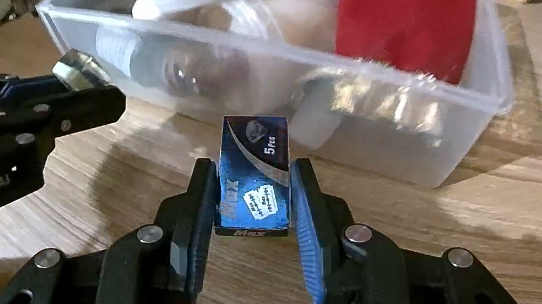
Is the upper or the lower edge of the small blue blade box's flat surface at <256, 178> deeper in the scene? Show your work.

Normal (right, down, forward): x=0.05, y=-0.45, z=-0.89
Result: upper

